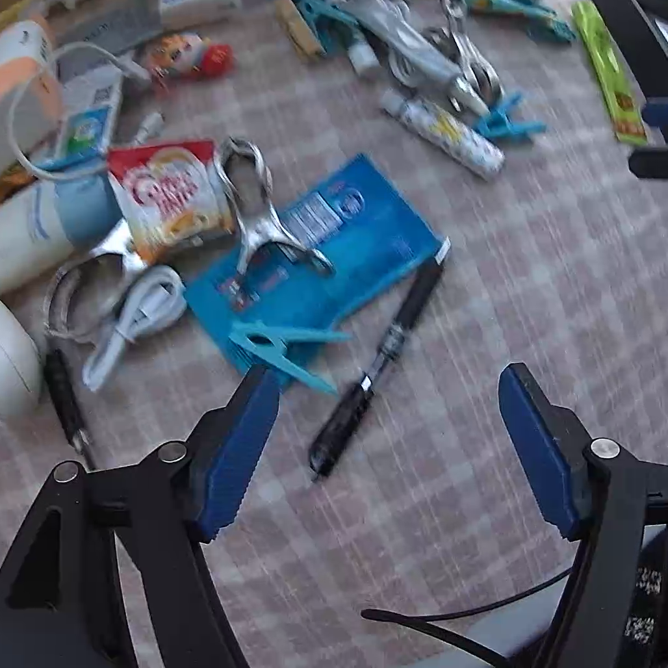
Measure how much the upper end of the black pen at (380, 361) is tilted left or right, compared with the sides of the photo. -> right by 31°
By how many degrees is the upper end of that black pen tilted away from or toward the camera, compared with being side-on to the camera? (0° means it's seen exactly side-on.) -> away from the camera by 7°
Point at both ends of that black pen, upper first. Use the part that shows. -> (449, 240) and (309, 478)
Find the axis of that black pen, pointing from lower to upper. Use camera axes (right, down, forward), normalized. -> (0.53, -0.84, 0.11)
